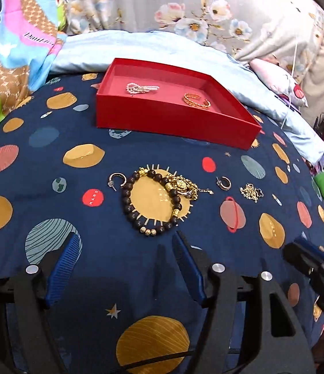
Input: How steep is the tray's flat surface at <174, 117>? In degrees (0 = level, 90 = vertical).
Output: 89 degrees
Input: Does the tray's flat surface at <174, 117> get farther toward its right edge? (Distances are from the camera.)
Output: Yes
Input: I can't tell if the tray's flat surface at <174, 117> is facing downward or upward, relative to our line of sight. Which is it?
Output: Down
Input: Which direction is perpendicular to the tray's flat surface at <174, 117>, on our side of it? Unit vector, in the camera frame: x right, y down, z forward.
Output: [0.07, 0.81, -0.58]
